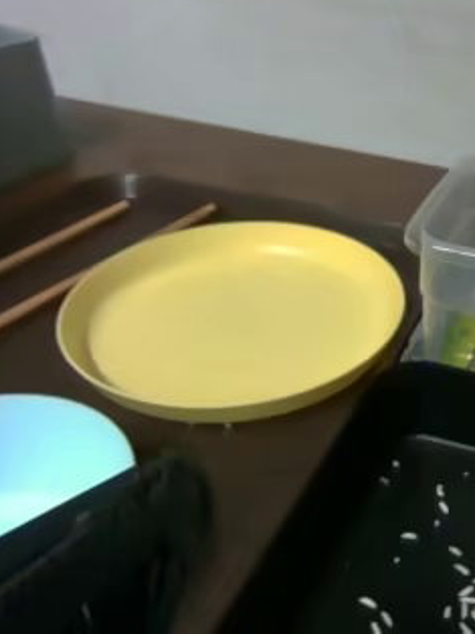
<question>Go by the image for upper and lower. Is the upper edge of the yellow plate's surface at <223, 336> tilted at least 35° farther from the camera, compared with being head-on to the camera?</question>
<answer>Yep.</answer>
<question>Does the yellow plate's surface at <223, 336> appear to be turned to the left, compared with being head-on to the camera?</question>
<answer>Yep.</answer>
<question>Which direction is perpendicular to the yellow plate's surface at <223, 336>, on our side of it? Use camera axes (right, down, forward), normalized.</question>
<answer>x=-0.12, y=-0.81, z=-0.58</answer>
